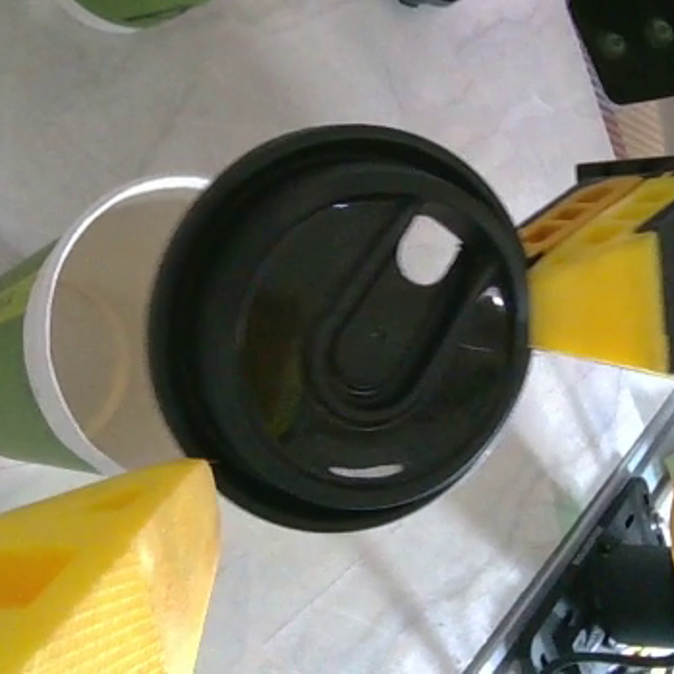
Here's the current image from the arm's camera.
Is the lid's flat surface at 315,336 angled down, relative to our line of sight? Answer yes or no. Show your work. Normal (right, down, forward): (0.35, 0.15, -0.92)
Result: yes
